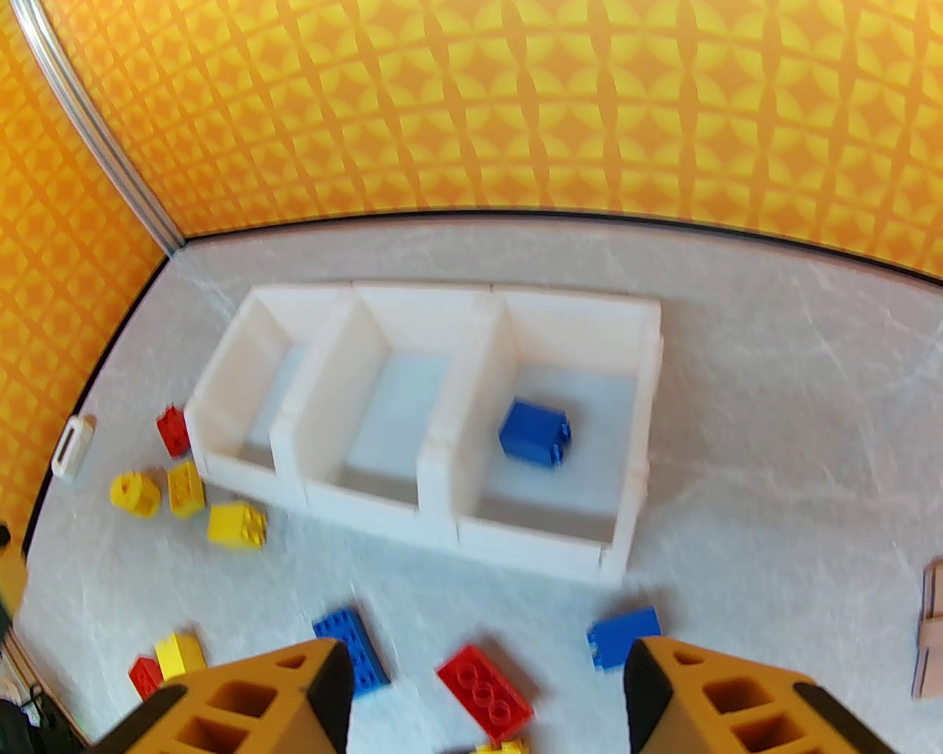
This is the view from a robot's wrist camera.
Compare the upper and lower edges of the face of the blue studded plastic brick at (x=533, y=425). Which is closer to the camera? lower
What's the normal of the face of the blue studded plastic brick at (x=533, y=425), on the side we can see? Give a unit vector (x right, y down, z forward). [-0.21, -0.48, -0.85]
